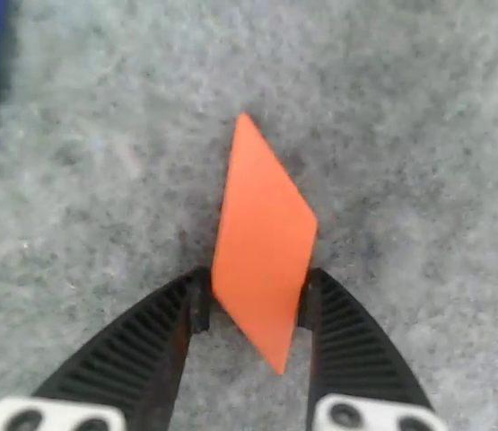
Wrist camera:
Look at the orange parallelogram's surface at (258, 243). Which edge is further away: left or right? The right edge
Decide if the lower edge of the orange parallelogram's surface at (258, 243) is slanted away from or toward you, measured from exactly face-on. Away from me
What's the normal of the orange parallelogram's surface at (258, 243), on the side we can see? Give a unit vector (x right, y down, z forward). (0.19, 0.24, -0.95)
